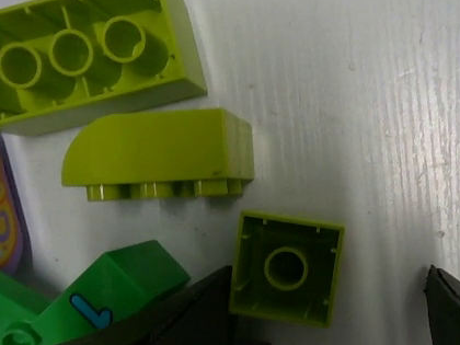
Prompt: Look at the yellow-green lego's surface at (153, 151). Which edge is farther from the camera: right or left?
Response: the left edge

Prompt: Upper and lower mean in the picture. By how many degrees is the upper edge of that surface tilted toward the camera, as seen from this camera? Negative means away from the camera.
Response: -5

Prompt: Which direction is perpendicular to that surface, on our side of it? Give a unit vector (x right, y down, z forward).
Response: [-0.28, -0.04, -0.96]

